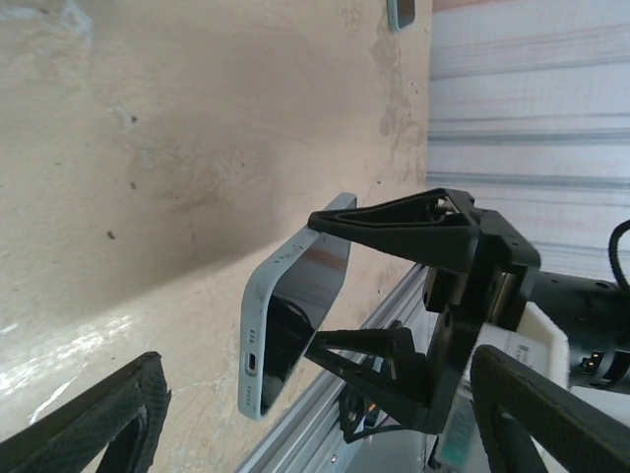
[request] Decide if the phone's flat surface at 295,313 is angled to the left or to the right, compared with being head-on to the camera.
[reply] right
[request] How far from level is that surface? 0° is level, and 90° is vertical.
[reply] 15 degrees
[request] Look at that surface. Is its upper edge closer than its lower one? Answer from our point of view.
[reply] yes
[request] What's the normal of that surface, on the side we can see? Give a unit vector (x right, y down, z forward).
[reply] [0.93, 0.22, -0.28]
